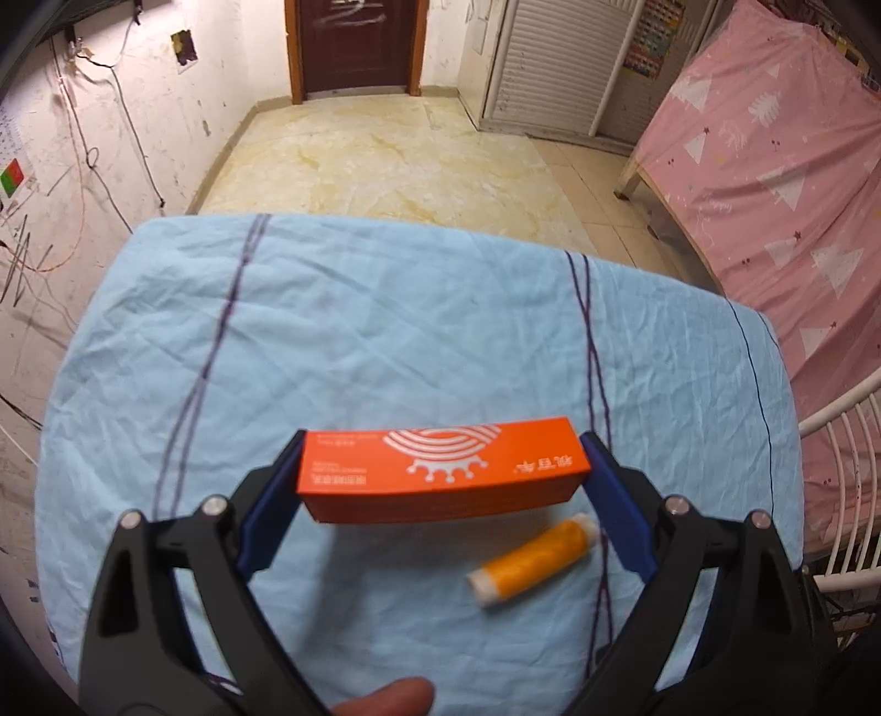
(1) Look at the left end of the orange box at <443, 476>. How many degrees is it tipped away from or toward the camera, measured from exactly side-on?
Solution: 8° toward the camera
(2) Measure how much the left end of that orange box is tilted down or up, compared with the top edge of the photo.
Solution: 3° down
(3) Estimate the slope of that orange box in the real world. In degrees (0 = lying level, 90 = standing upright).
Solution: 1°
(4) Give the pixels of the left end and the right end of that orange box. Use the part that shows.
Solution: <296, 475> and <588, 460>
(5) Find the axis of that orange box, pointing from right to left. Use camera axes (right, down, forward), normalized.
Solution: [-0.99, 0.01, -0.12]
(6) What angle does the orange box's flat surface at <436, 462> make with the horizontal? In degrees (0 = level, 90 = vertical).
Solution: 22°
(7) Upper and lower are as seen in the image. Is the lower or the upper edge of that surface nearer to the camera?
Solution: The lower edge
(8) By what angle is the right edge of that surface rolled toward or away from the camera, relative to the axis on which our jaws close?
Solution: 3° away from the camera
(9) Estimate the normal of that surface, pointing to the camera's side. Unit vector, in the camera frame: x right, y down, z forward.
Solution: [0.06, -0.74, -0.67]
